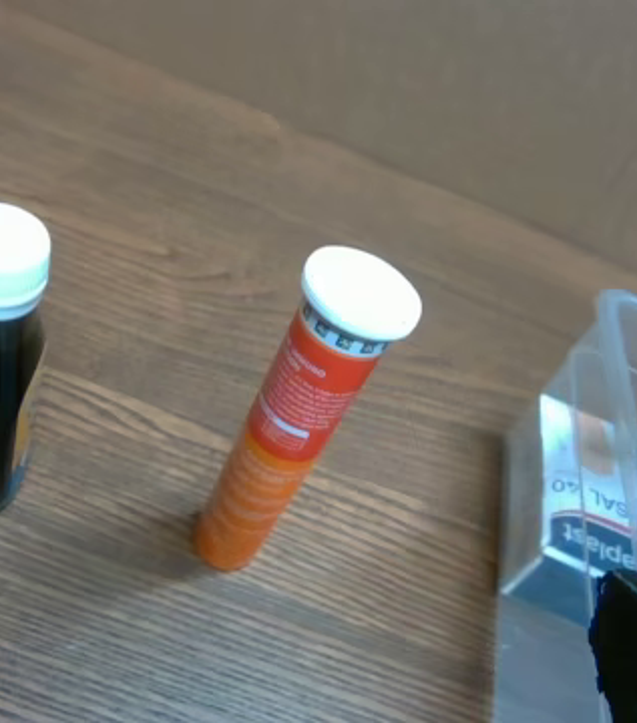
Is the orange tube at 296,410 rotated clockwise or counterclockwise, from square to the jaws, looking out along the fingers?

Clockwise.

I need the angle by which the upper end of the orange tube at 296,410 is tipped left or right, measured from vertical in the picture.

29° right.

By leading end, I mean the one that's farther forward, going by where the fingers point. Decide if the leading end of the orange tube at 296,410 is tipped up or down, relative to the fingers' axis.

Down.

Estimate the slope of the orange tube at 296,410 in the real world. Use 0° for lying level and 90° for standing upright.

88°.

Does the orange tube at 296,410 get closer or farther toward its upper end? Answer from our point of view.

Closer.

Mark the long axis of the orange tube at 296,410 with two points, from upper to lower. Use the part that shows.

379,259 and 211,565

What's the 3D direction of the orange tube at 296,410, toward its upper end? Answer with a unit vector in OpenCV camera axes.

[0.36, -0.67, -0.65]

